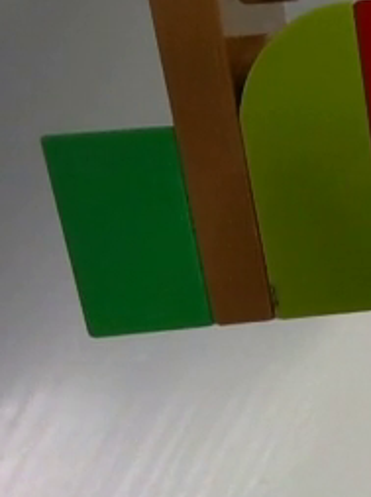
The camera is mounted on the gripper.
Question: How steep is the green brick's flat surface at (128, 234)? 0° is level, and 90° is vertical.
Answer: 37°

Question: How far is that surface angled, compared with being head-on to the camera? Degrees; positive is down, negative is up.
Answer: 10

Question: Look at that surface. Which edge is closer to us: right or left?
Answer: the right edge

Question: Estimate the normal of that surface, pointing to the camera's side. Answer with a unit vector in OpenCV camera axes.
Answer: [-0.42, 0.17, -0.89]

